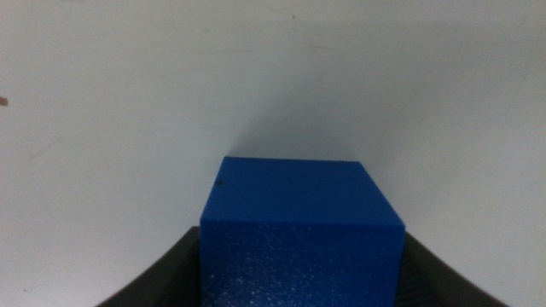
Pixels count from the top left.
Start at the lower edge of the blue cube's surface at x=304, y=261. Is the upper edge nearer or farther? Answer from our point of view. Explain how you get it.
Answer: Normal (right, down, forward): [0.05, 0.25, -0.97]
Result: nearer
